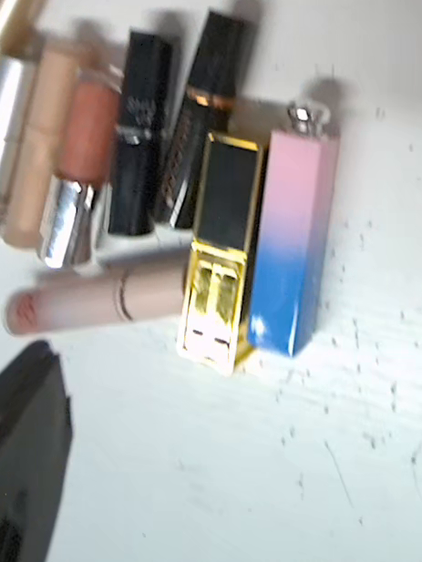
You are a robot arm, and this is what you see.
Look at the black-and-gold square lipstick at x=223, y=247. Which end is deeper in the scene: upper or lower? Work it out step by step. Ends: upper x=238, y=135; lower x=205, y=371
Axis, lower to upper (right, down, forward): (0.12, -0.92, -0.38)
Result: Lower.
